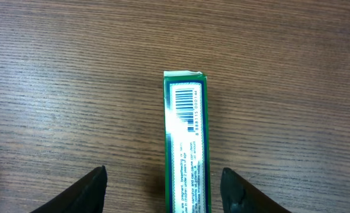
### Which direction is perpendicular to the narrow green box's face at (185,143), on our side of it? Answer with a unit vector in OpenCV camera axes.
x=0.06, y=-0.09, z=-0.99

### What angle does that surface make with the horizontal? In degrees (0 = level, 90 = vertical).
4°

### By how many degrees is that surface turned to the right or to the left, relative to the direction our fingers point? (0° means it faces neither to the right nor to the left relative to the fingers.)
0°

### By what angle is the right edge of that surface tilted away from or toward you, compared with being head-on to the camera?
7° away from me

